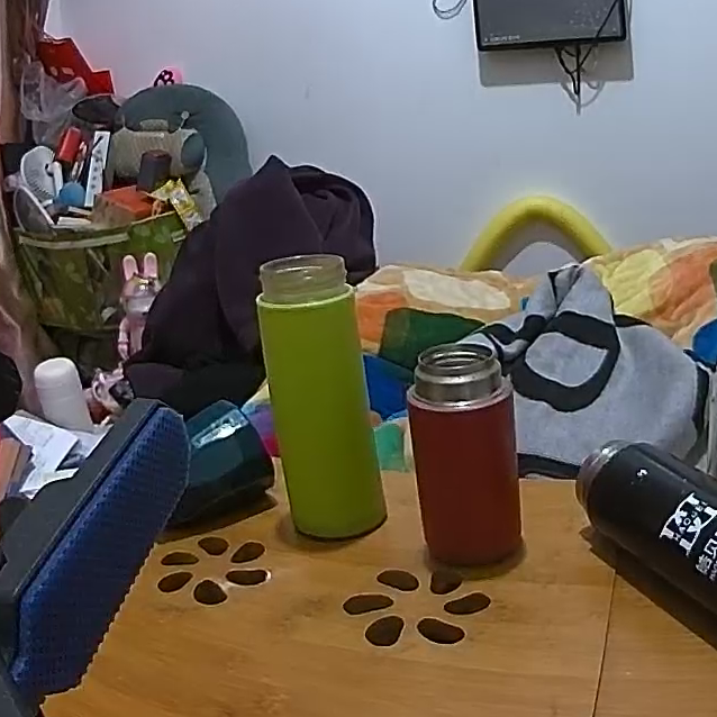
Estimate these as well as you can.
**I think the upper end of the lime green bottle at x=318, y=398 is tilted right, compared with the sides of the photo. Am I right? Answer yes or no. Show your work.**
Ends: upper x=299, y=256; lower x=342, y=538
Result: no

